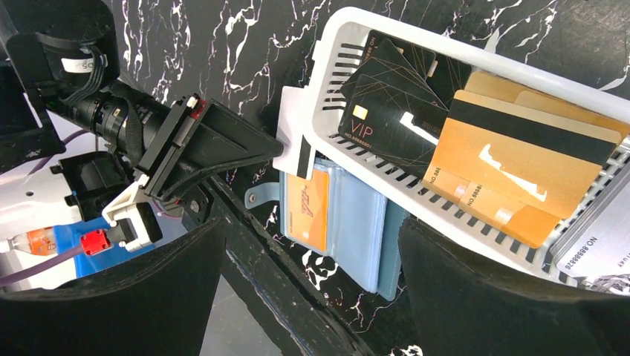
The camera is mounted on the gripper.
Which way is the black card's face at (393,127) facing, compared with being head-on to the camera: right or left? left
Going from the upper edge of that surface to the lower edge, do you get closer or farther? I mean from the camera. farther
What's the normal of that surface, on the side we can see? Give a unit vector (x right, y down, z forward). (-0.55, 0.29, -0.78)
